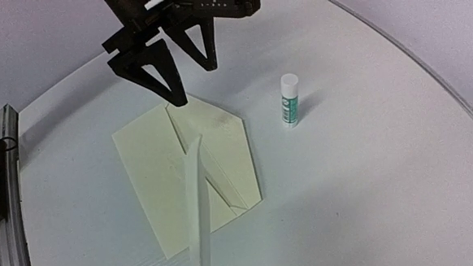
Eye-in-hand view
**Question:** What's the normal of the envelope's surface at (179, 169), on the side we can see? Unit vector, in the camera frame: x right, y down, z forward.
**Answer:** x=-0.14, y=-0.57, z=-0.81

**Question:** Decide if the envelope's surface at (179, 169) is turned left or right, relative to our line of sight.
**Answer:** left

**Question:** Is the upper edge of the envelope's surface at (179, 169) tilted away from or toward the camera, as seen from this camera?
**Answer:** away

